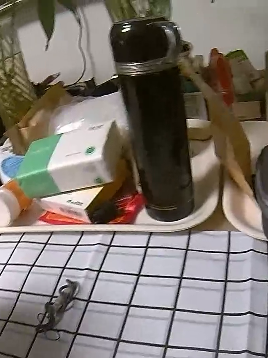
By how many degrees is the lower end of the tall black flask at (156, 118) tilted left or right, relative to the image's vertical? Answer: 10° right
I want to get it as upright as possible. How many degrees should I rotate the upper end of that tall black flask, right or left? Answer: turn it 1° left
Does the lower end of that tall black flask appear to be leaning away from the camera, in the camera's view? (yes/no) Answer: yes
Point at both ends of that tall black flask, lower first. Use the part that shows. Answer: (172, 221) and (138, 18)
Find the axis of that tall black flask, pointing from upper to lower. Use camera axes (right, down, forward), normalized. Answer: (0.19, 0.81, 0.55)
